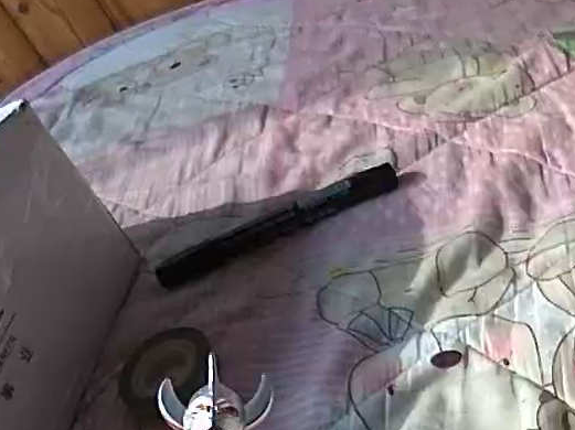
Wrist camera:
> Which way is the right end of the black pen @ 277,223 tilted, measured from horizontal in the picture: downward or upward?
upward
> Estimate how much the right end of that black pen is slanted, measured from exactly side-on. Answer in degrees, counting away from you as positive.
-3
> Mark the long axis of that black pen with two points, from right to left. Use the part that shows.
397,172 and 158,279
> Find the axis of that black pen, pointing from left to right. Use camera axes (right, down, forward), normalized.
[0.90, -0.43, -0.03]
